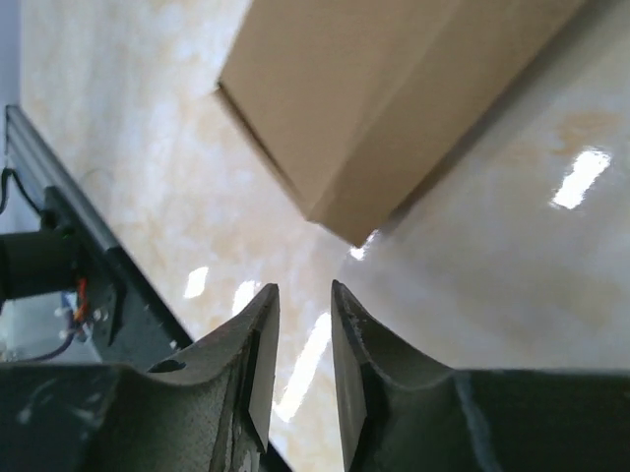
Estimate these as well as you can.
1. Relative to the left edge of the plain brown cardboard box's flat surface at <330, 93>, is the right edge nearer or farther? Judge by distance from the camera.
nearer
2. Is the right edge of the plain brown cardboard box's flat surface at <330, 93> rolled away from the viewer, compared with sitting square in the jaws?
no
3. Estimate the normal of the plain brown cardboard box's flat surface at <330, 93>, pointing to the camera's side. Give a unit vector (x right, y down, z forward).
[-0.69, 0.13, -0.71]
